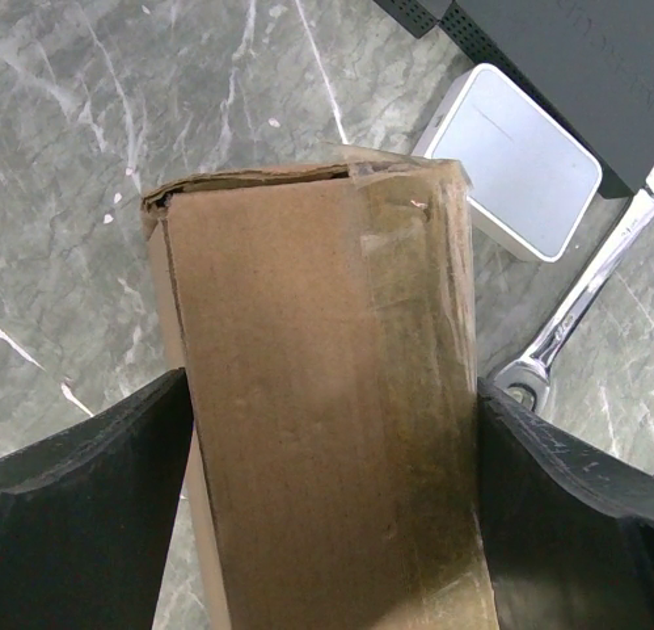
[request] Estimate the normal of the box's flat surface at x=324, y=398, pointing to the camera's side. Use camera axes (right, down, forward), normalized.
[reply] (0.15, 0.08, -0.99)
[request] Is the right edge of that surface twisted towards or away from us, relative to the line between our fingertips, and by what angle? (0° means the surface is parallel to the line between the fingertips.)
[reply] 12 degrees away from us
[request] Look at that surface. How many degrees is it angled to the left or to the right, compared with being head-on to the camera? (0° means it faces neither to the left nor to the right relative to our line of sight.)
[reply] 9 degrees to the right
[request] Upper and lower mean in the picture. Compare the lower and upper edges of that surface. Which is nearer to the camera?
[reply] The upper edge
